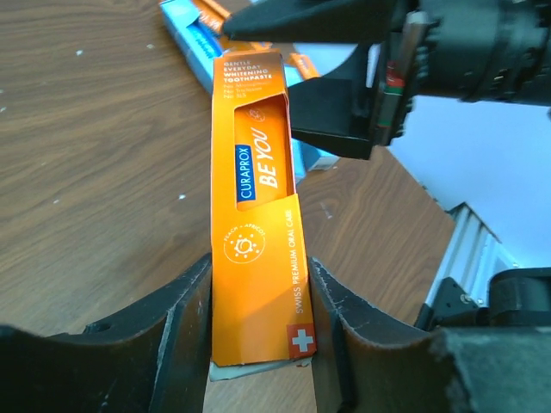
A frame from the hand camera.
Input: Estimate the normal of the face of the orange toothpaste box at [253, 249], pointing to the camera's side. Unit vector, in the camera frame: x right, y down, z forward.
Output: (-0.02, -0.48, -0.88)
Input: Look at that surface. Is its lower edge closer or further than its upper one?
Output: Closer.
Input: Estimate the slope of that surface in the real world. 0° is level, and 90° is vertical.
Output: 30 degrees.
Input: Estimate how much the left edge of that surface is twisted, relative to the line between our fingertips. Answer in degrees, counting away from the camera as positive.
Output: 1
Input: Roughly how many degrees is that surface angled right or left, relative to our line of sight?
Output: Left by 5 degrees.
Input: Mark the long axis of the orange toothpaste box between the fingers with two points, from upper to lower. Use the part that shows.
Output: [247, 49] and [262, 376]
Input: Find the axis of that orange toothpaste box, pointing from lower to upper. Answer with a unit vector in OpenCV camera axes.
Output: (-0.07, -0.86, 0.51)
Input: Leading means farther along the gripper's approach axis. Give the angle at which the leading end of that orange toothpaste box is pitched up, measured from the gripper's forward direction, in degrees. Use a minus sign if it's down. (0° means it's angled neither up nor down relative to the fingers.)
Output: 12
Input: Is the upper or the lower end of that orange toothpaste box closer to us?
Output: Lower.
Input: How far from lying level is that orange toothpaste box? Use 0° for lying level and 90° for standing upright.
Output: 0 degrees.
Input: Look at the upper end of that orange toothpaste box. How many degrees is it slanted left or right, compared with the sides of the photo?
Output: Left by 3 degrees.
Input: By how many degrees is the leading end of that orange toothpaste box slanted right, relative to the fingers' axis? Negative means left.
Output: -4
